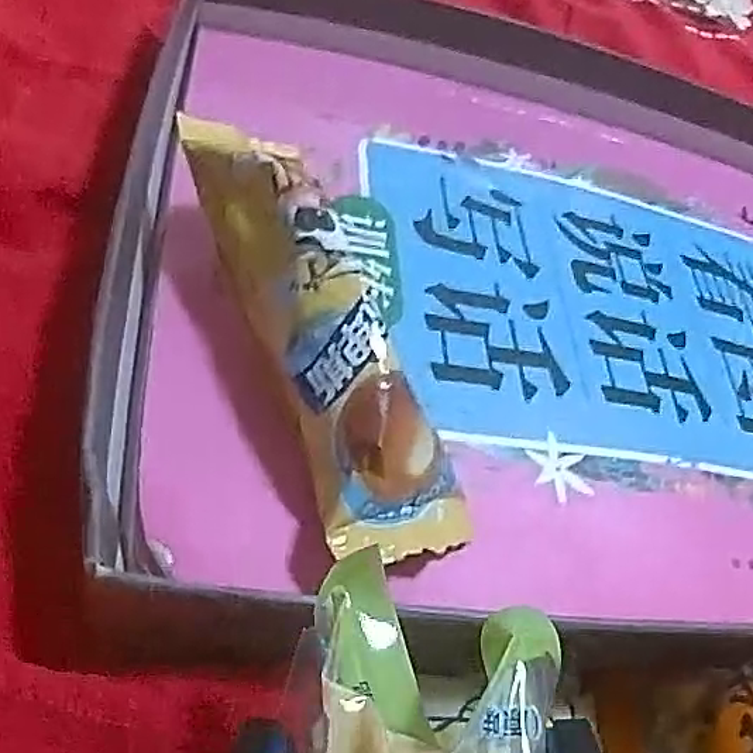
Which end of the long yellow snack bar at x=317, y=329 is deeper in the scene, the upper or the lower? The upper end
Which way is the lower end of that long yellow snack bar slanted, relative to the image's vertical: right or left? Right
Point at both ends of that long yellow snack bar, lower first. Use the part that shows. x=418, y=564 and x=219, y=96
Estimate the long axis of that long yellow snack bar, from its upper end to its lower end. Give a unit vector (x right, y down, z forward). (0.39, 0.88, -0.27)
